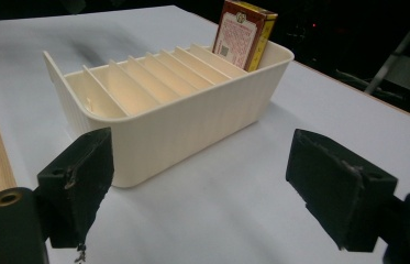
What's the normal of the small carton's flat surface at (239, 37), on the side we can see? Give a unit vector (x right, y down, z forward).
(-0.73, 0.29, -0.61)
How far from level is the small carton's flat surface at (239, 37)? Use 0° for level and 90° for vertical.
87 degrees
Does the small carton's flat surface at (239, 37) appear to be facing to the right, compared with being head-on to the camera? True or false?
False
